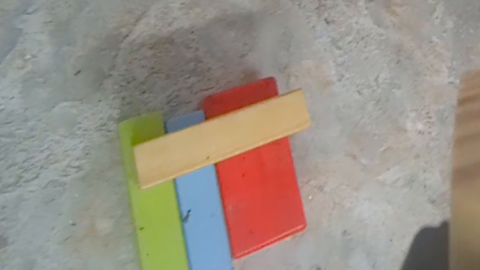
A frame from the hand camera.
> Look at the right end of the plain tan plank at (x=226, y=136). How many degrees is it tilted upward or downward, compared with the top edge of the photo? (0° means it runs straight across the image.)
Upward by 21°
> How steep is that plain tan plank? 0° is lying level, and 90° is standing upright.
0°
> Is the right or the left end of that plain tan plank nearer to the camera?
The left end
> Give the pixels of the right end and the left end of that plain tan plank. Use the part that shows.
(x=307, y=106) and (x=136, y=171)
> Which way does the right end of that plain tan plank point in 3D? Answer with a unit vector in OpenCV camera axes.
x=0.94, y=-0.29, z=0.16
